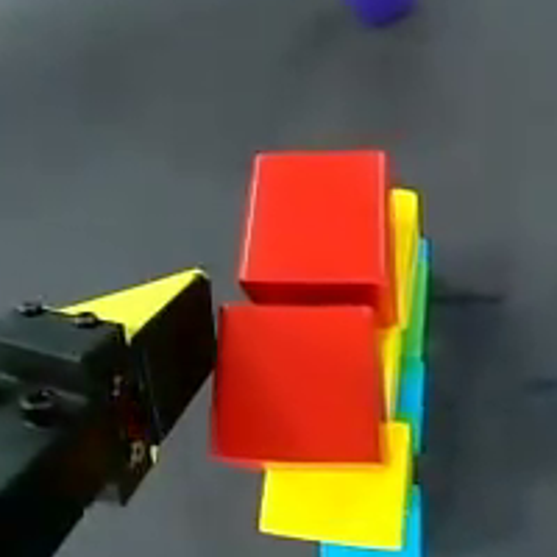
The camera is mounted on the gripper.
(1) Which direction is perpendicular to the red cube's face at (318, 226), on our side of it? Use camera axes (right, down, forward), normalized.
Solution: [-0.23, -0.39, -0.89]
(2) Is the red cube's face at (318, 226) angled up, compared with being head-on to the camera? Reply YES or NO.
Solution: YES
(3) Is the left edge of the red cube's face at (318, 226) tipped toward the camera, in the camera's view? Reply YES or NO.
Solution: NO
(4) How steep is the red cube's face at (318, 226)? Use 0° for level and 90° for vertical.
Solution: 1°
